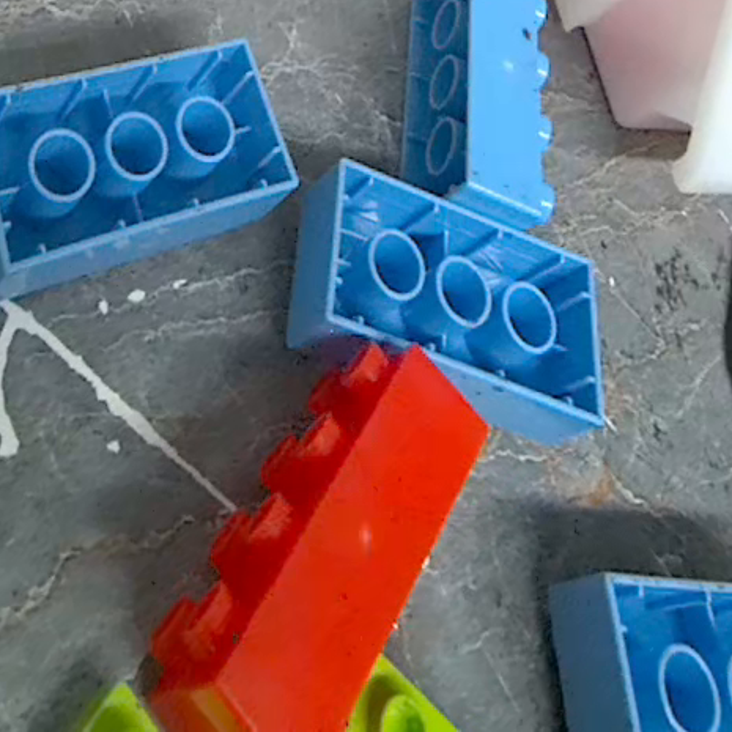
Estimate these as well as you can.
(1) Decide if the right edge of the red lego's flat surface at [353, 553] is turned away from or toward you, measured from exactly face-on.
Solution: Away.
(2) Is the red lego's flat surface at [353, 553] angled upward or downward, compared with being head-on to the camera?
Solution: Up.
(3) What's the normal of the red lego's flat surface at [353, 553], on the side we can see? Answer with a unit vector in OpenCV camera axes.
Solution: [0.48, -0.24, -0.84]
